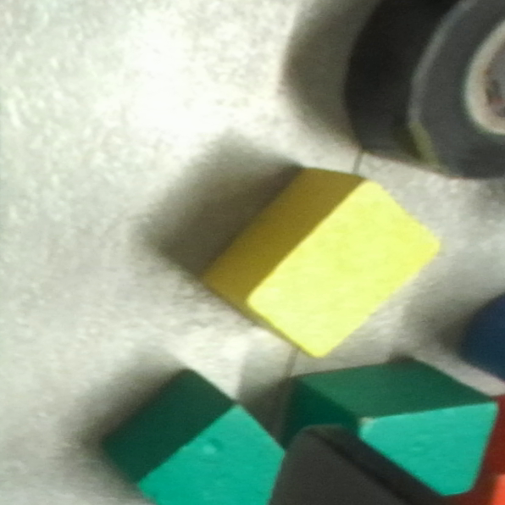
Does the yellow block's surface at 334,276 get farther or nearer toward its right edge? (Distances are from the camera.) farther
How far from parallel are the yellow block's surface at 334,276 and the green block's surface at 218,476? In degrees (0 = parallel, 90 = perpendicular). 0°
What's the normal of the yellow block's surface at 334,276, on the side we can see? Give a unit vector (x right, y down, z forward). x=0.48, y=0.30, z=-0.82
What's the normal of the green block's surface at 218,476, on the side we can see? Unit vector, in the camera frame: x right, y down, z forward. x=0.48, y=0.31, z=-0.82
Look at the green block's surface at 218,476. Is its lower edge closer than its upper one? no
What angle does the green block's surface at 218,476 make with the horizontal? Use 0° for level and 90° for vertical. 2°
